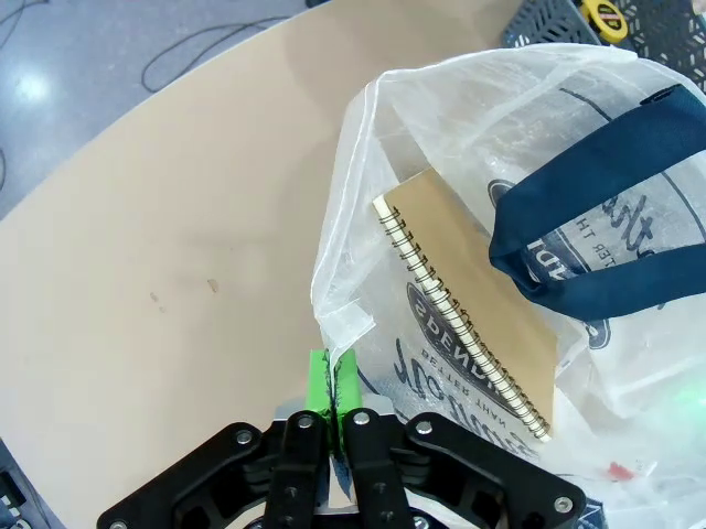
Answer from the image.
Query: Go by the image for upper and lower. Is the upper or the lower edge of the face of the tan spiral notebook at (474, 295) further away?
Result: the upper edge
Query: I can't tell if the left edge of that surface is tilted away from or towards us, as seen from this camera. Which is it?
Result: towards us
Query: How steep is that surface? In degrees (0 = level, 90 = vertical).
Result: 24°
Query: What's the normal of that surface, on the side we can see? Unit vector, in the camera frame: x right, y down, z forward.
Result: x=0.39, y=-0.22, z=-0.89
